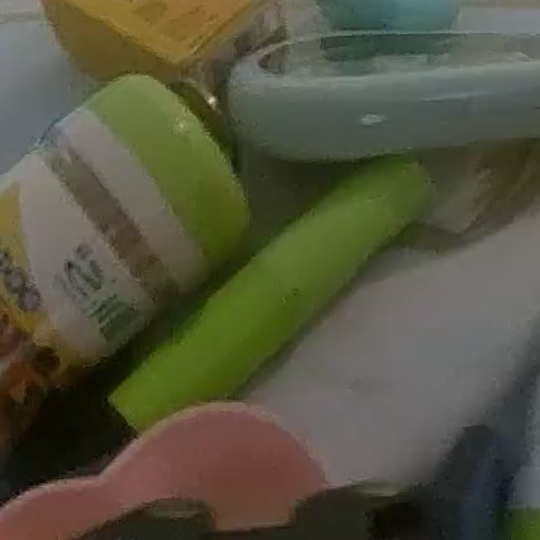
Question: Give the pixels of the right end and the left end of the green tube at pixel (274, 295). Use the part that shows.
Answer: (419, 163) and (134, 431)

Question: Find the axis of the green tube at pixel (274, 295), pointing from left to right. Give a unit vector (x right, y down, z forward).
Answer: (0.73, -0.66, 0.21)

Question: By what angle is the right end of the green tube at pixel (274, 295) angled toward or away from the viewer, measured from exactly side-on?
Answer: 12 degrees away.

